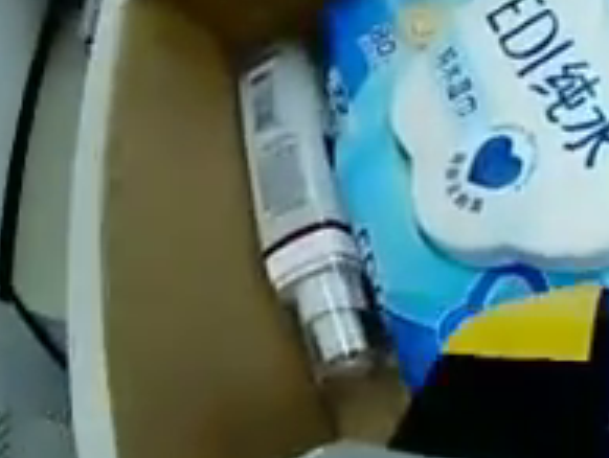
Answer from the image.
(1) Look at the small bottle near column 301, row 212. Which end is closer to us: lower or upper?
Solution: Lower
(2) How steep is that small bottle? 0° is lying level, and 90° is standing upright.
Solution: 3°
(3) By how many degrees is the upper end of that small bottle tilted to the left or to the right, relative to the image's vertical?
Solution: 13° left
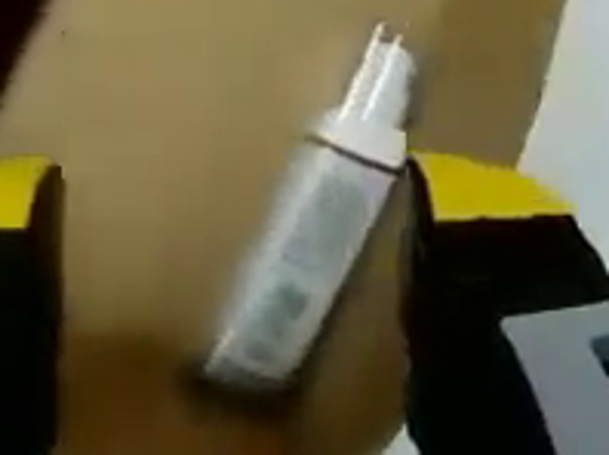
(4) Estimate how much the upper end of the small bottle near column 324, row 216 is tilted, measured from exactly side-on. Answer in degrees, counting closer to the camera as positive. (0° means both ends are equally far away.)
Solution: 2
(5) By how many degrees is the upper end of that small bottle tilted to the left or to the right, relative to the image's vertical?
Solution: 25° right
